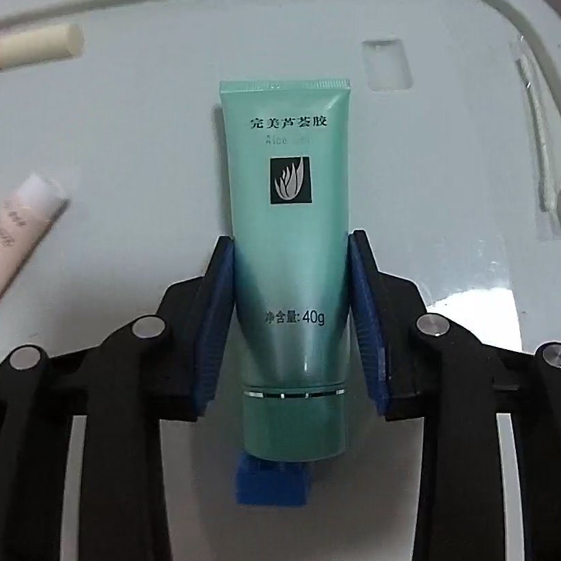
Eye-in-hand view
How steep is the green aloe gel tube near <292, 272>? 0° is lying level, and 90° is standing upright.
10°
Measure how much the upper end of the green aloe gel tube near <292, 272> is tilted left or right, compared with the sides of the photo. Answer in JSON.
{"direction": "none", "degrees": 0}
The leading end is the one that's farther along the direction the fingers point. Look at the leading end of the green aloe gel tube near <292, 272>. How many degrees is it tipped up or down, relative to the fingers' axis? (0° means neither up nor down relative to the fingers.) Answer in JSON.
{"direction": "up", "degrees": 59}
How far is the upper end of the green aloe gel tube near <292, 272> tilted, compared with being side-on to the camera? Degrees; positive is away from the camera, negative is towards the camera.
-1
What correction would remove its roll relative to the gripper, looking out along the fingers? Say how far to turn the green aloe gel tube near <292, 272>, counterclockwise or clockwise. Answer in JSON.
{"turn": "none", "degrees": 0}
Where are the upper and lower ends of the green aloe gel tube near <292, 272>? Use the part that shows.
<293, 79> and <292, 461>
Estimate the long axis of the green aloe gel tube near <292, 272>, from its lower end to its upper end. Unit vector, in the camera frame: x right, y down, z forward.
(0.01, -1.00, -0.04)
